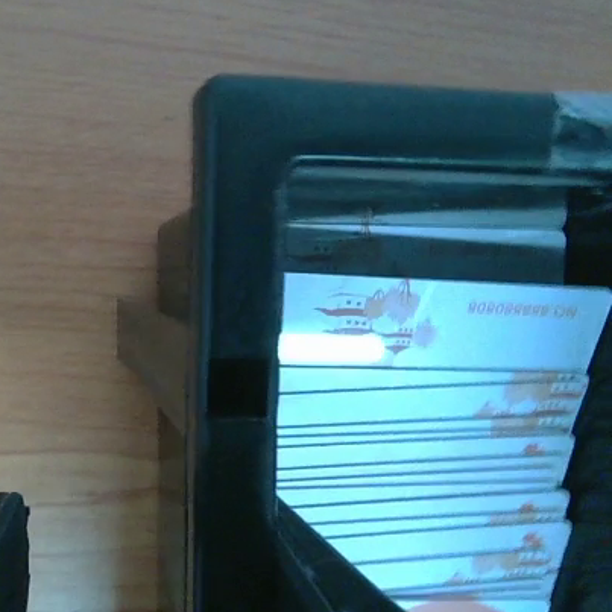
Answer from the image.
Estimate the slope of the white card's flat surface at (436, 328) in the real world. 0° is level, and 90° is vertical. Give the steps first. Normal (right, down, forward): x=0.39, y=0.12, z=-0.91
Up: x=0.41, y=0.05, z=-0.91
Result: 4°
